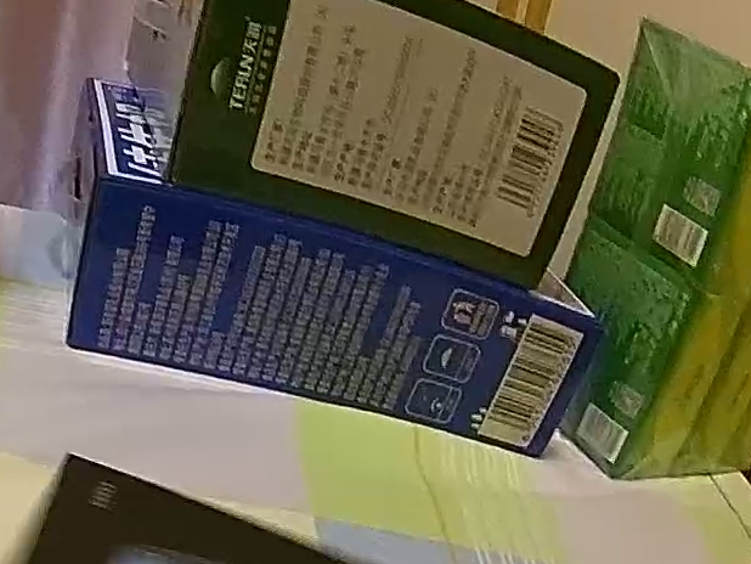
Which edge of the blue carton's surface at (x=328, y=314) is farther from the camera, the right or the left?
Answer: The right edge
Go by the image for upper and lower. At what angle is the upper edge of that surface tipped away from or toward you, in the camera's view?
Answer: Toward me by 26°
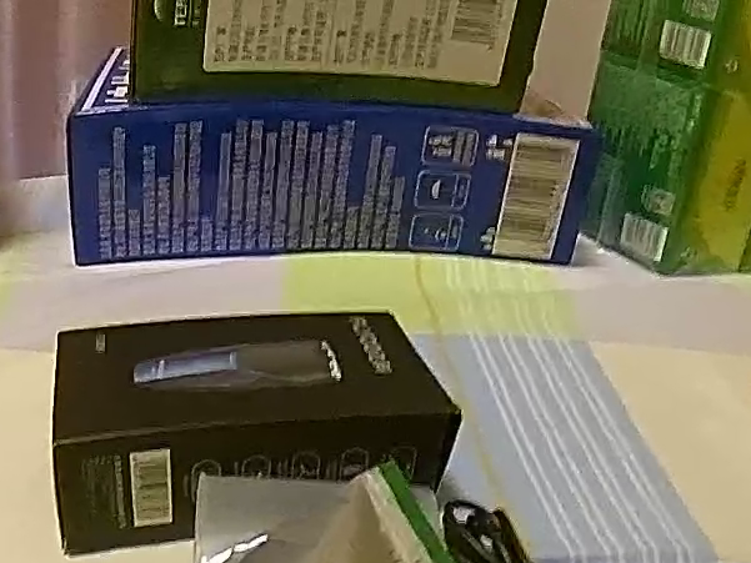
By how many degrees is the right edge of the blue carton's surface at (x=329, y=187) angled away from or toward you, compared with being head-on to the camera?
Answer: Away from me by 8°
